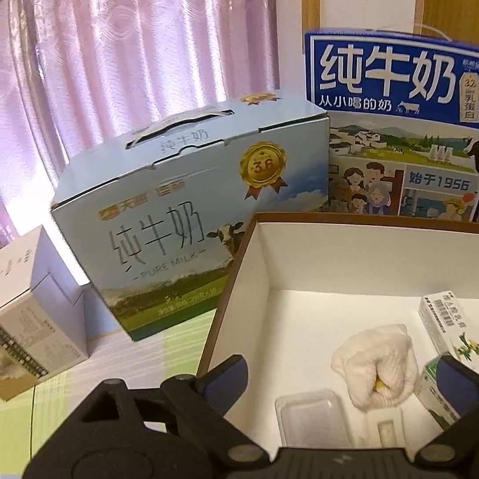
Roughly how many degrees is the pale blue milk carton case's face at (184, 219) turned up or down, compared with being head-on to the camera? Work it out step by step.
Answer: Normal (right, down, forward): [0.30, 0.56, -0.77]
Result: down by 31°
